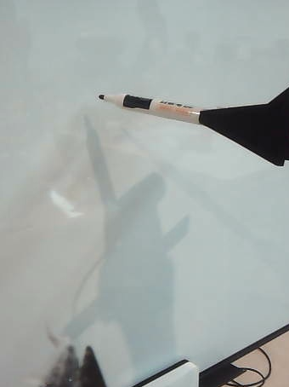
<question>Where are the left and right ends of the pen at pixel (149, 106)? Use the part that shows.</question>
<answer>(99, 95) and (200, 116)</answer>
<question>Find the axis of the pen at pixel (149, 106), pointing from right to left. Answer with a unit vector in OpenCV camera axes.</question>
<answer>(-0.74, -0.30, 0.61)</answer>
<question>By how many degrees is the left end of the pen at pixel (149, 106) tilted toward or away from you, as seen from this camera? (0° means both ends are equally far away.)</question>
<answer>41 deg away</answer>
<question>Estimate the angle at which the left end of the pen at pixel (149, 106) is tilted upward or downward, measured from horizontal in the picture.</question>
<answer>12 deg up</answer>
